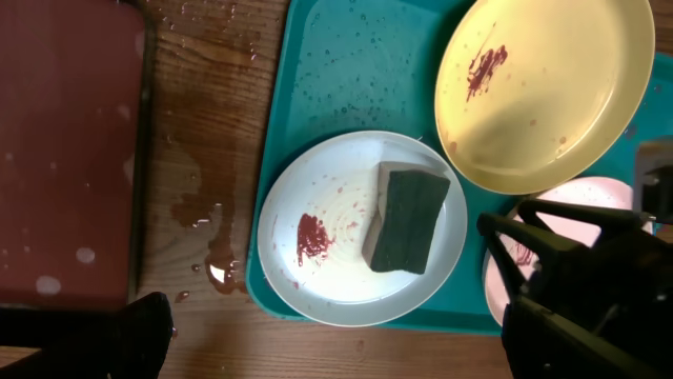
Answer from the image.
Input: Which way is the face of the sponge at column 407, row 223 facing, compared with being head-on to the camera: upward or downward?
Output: Down
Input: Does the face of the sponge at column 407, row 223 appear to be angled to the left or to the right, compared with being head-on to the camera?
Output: Right
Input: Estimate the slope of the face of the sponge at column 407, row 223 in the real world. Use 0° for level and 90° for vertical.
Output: 1 degree
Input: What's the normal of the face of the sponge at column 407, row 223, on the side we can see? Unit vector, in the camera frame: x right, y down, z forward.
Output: x=0.18, y=0.30, z=-0.94
